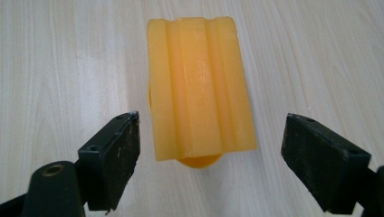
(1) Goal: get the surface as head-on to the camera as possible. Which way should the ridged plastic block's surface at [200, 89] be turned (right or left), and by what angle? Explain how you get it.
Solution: Normal (right, down, forward): [0.08, -0.19, -0.98]
Result: Turn it left by 7°
